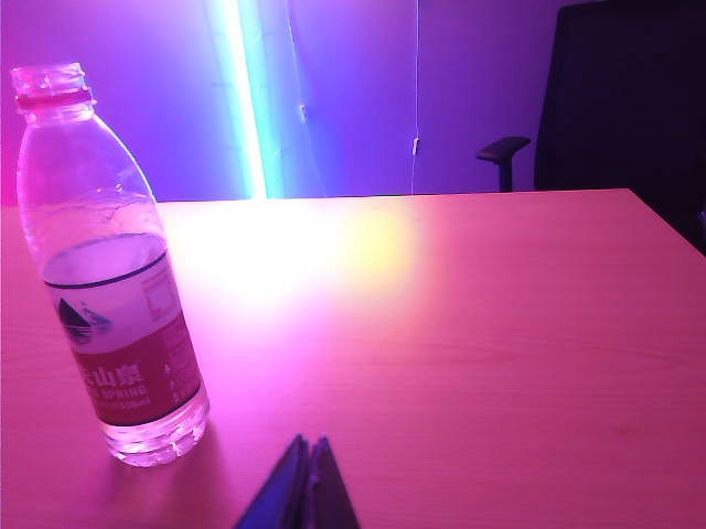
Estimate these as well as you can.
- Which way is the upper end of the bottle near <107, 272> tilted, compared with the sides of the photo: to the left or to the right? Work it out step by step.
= Ends: upper <38, 65>; lower <171, 460>
Result: to the left
